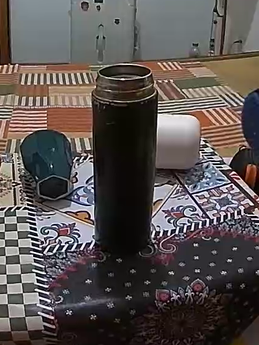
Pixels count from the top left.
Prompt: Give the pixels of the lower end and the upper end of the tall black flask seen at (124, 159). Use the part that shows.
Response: (124, 253) and (122, 64)

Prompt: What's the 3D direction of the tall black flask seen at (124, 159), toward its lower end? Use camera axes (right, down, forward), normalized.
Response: [0.01, 0.86, 0.51]

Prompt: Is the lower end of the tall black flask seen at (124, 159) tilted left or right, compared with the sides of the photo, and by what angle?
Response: right by 1 deg

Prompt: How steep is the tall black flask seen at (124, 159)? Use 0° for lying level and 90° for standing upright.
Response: 87 deg

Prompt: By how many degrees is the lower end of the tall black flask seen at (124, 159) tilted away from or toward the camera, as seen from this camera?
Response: away from the camera by 31 deg

